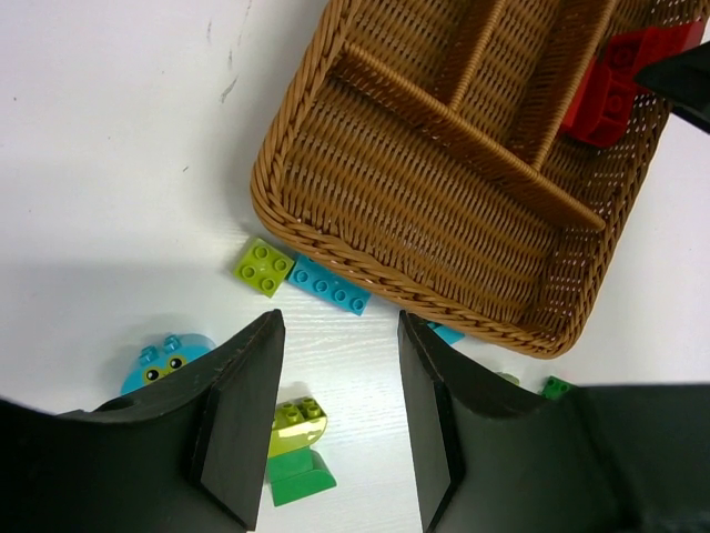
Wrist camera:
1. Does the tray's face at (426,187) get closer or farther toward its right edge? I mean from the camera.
Farther.
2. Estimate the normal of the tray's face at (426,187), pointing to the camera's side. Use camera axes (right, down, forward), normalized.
(0.36, 0.10, -0.93)
